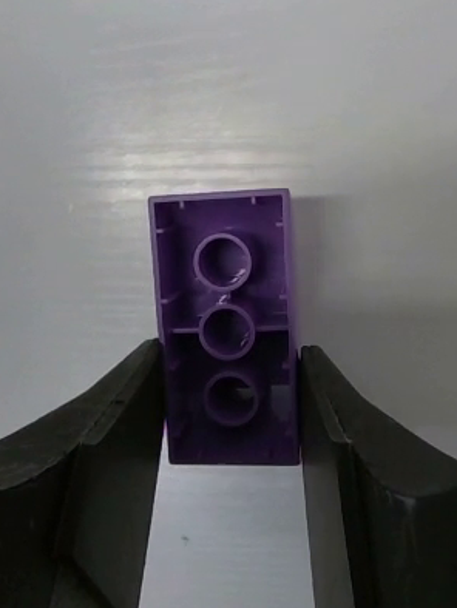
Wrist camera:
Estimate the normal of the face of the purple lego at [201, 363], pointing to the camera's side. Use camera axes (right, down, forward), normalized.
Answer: x=-0.16, y=0.07, z=-0.98
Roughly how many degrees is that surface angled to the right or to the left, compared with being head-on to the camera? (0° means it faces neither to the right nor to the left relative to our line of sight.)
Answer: 12 degrees left
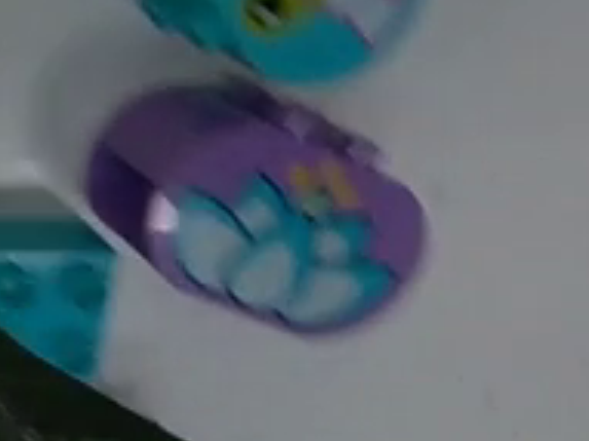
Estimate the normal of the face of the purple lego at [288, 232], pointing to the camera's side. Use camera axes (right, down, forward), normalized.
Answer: x=0.50, y=0.37, z=-0.78
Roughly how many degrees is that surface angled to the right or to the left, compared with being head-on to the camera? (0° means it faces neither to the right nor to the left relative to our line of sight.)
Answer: 32 degrees right
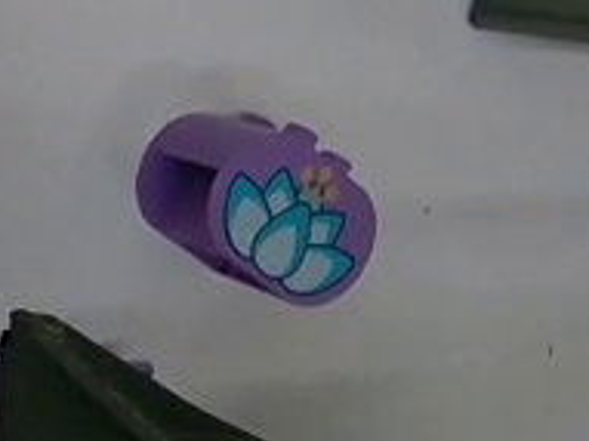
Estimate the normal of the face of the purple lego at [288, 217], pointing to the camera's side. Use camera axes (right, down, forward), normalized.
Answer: x=0.68, y=0.23, z=-0.70
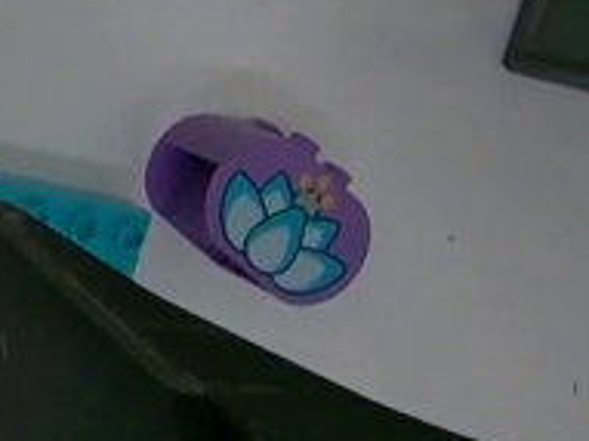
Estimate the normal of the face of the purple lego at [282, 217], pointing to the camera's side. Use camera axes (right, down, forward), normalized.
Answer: x=0.61, y=0.28, z=-0.74
